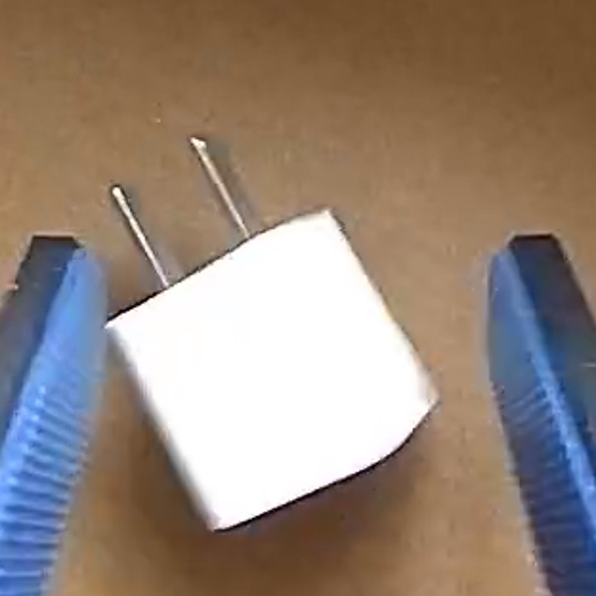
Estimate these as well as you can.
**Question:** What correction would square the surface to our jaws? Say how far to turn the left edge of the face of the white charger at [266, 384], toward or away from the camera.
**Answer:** Turn it toward the camera by 4°.

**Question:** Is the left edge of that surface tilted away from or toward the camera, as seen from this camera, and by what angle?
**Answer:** Away by 5°.

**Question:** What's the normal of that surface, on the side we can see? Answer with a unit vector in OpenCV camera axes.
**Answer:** [-0.07, -0.02, -1.00]

